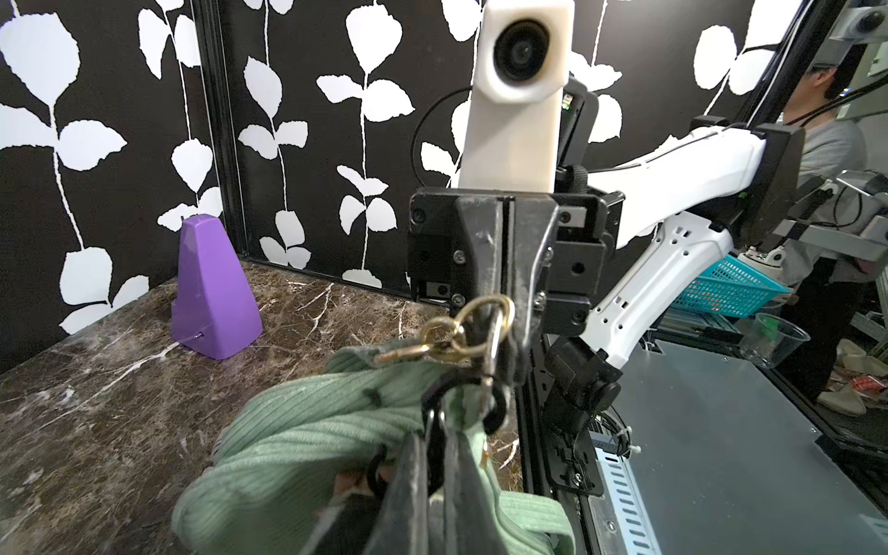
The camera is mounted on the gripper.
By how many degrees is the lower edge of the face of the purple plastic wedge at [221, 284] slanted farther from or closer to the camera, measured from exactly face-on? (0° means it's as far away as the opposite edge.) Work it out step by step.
Normal (right, down, forward): [0.91, 0.15, -0.39]
Result: 11 degrees farther
